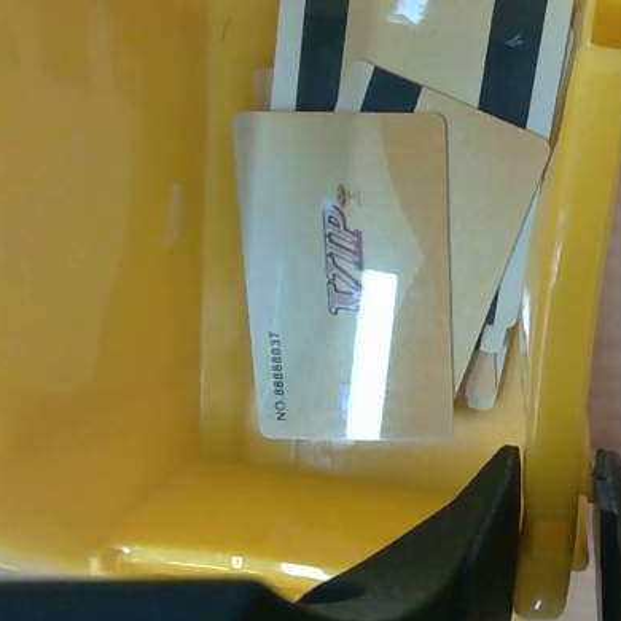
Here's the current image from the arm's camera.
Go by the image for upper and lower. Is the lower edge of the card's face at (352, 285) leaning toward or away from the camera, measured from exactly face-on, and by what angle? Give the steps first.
Normal (right, down, forward): (-0.27, 0.15, -0.95)
Result: away from the camera by 7°

